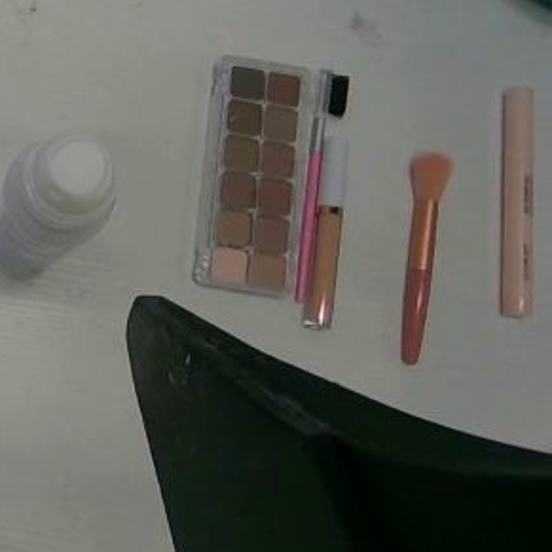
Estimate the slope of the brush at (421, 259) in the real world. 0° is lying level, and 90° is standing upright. 1 degree.
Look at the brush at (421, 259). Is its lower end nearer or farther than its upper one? Nearer.
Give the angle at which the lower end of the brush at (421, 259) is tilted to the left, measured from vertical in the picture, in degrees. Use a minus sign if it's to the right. 6
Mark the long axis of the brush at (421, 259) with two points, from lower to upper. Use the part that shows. (410, 363) and (431, 154)
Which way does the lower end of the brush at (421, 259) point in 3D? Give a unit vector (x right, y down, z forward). [-0.13, 0.97, -0.20]
